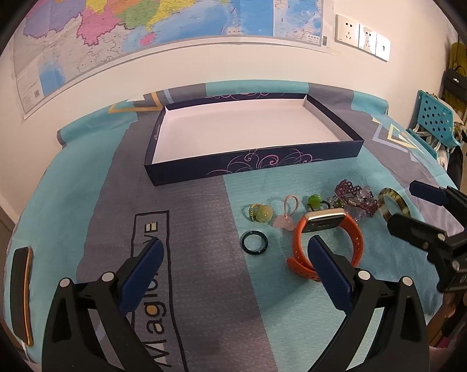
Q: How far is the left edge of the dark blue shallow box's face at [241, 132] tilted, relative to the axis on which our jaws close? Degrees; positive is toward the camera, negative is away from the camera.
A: -2
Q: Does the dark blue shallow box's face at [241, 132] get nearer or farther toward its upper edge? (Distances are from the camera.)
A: Farther
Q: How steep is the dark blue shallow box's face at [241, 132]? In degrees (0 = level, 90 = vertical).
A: 1 deg
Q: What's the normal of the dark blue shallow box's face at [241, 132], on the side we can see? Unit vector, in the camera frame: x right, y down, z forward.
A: x=-0.02, y=-0.66, z=-0.75
